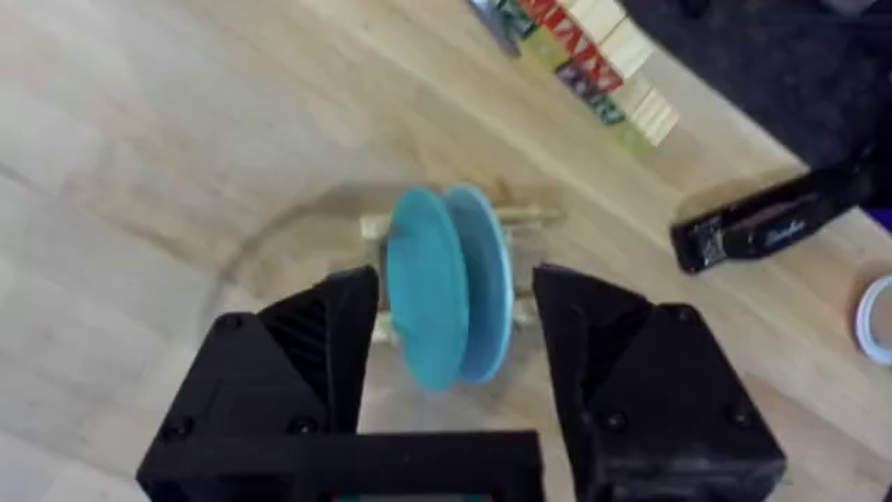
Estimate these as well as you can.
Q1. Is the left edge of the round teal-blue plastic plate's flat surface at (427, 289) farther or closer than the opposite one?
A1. Farther

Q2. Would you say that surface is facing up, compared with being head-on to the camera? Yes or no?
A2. No

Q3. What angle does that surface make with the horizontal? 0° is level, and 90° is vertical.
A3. 79 deg

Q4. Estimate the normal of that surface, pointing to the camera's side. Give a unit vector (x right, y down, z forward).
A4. (-0.90, 0.08, -0.42)

